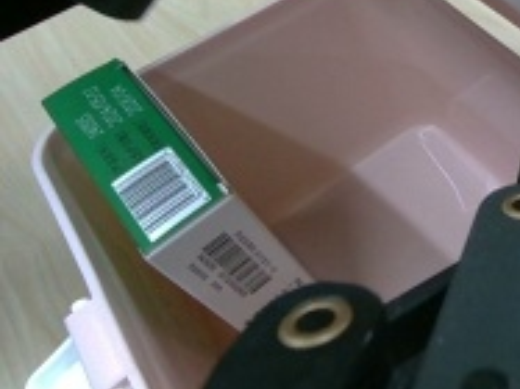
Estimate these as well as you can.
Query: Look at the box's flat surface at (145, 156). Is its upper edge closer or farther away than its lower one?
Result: Farther away.
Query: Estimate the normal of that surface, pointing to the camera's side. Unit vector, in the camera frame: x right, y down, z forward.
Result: x=-0.39, y=-0.52, z=-0.76
